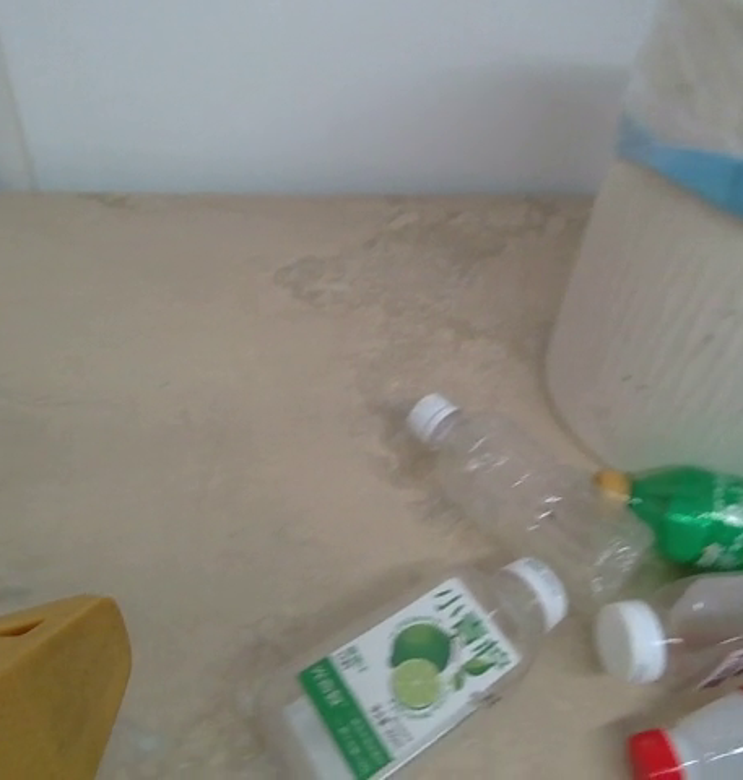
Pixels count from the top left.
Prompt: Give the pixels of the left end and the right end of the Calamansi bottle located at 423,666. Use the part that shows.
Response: 272,758 and 560,581

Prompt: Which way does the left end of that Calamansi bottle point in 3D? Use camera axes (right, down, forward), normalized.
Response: (-0.85, 0.28, -0.44)

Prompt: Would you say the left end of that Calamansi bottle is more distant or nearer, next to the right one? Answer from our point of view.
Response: Nearer

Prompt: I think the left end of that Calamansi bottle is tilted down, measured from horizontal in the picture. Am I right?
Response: Yes

